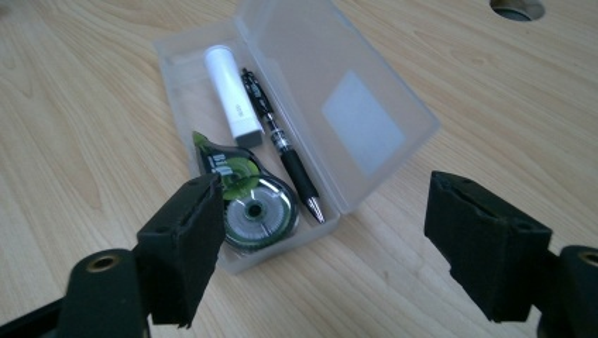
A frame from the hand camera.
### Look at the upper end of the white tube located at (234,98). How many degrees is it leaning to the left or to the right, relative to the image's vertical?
to the left by 22°

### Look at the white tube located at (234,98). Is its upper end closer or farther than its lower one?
farther

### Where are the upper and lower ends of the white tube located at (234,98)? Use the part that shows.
(213,45) and (253,146)

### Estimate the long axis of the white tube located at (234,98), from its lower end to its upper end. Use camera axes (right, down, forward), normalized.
x=-0.37, y=-0.80, z=0.47

